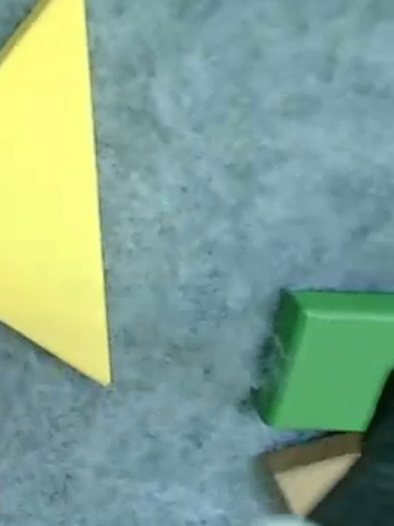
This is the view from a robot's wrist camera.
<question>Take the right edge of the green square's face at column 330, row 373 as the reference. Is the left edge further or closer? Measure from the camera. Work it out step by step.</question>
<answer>Normal (right, down, forward): (0.28, 0.54, -0.79)
Result: closer</answer>
